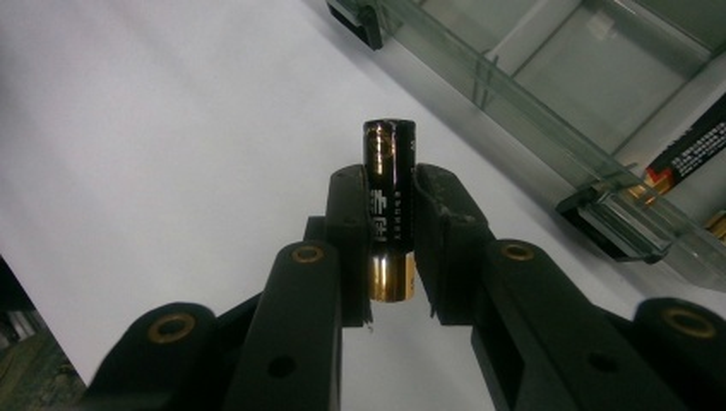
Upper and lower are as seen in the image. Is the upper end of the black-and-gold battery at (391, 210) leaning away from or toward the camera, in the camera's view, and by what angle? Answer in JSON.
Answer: {"direction": "toward", "degrees": 7}
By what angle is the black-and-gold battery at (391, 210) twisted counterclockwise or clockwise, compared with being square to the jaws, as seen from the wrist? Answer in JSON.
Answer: {"direction": "counterclockwise", "degrees": 3}
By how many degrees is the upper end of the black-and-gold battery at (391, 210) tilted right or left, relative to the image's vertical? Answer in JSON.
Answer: {"direction": "left", "degrees": 3}
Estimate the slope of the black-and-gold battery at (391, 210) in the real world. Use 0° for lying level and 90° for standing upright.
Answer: 12°.
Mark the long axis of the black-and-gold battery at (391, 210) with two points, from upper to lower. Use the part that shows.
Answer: (386, 120) and (395, 300)
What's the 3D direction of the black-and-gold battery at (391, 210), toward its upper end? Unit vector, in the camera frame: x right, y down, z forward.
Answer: (-0.05, -0.99, -0.11)
